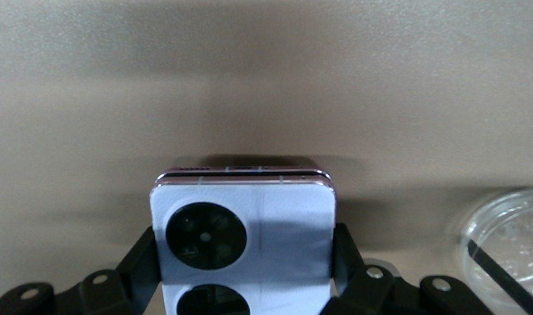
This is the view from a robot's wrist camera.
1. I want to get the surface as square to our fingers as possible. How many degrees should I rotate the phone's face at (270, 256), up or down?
turn it up by 8 degrees
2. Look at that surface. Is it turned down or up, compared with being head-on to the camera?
down
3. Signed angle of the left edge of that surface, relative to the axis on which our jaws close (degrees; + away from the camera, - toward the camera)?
-2
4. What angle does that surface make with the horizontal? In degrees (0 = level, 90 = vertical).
8 degrees
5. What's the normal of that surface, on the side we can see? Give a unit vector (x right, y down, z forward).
(0.03, 0.37, -0.93)
